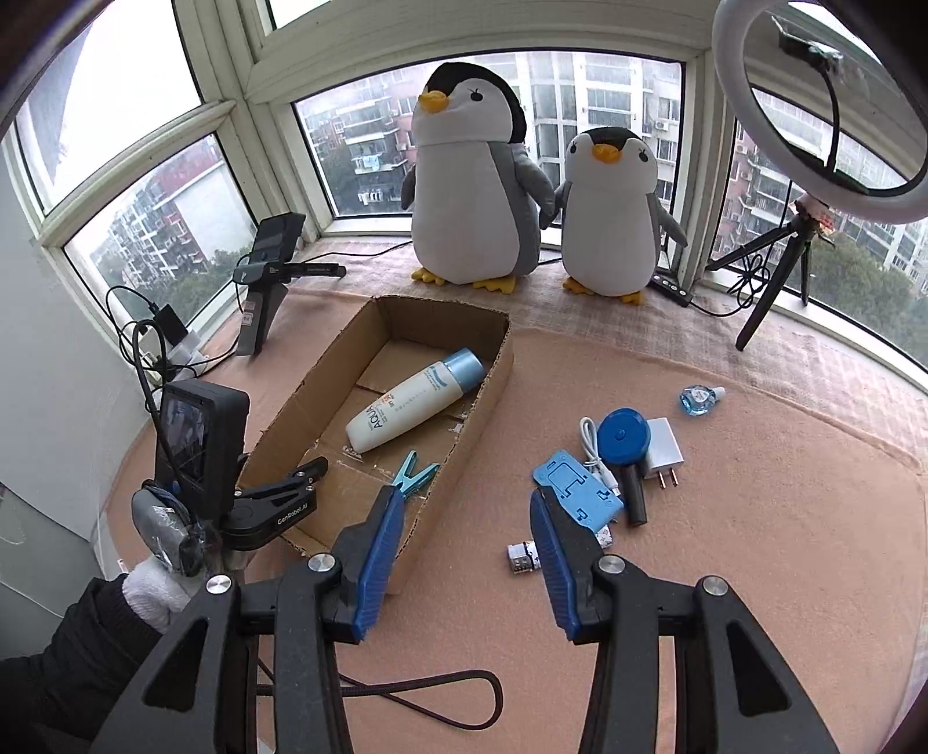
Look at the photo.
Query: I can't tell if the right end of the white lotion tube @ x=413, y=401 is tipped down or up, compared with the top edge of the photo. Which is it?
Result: up
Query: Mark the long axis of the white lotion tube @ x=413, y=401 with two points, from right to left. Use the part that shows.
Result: x=478, y=359 and x=350, y=444
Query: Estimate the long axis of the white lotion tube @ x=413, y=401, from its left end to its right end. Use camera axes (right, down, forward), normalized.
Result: [0.83, -0.54, 0.15]
